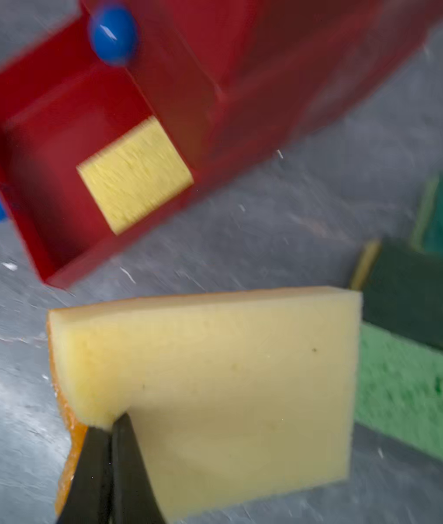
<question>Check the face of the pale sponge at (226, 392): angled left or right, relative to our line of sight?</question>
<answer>right</answer>
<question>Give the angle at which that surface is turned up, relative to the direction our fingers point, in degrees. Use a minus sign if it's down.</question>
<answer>24</answer>
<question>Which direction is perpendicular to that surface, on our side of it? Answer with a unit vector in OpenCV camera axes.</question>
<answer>[0.51, 0.06, -0.86]</answer>
